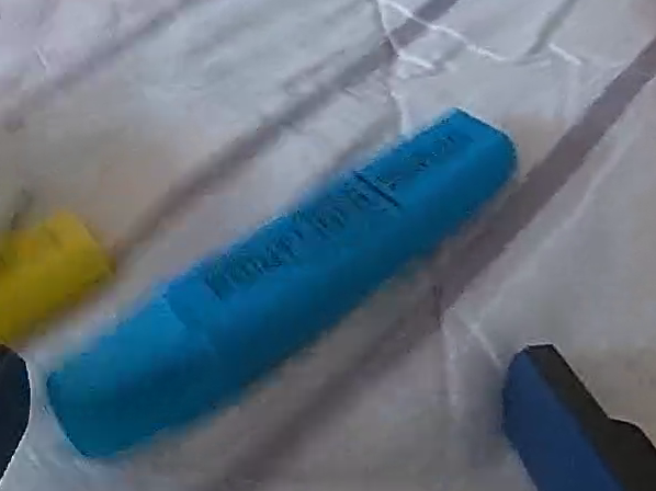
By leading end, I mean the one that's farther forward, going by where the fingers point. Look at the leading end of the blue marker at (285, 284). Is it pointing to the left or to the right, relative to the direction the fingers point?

Right.

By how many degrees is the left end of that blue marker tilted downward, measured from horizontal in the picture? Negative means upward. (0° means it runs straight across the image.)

35

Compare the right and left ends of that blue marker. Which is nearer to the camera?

Left.

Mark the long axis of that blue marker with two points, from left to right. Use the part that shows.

(61, 432) and (502, 127)

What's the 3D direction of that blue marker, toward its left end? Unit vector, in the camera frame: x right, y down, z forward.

(-0.77, 0.54, -0.34)

